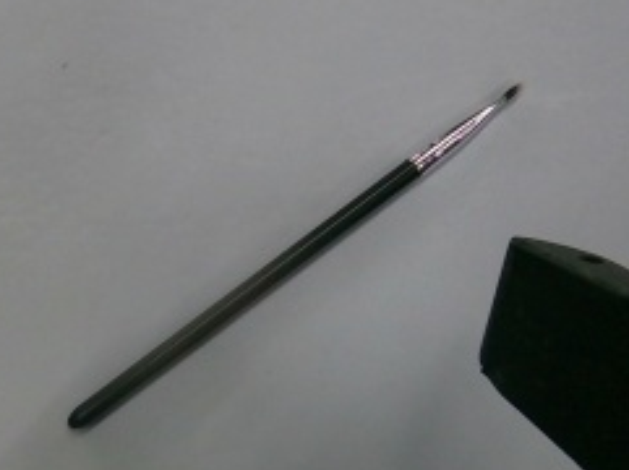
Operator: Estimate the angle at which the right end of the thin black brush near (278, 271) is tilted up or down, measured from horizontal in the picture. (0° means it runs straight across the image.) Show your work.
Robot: Ends: right (523, 88); left (69, 427)
Result: 37° up
